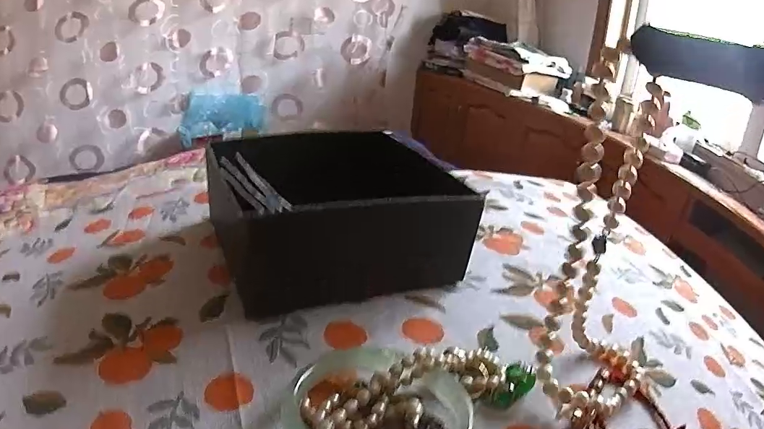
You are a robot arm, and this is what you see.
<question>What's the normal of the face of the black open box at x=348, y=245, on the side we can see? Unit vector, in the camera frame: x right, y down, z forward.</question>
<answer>(0.43, 0.44, -0.79)</answer>
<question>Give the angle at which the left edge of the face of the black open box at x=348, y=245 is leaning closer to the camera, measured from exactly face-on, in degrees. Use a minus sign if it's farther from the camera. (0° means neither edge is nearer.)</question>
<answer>26</answer>
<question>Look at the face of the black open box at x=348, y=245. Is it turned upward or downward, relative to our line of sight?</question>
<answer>Down.</answer>
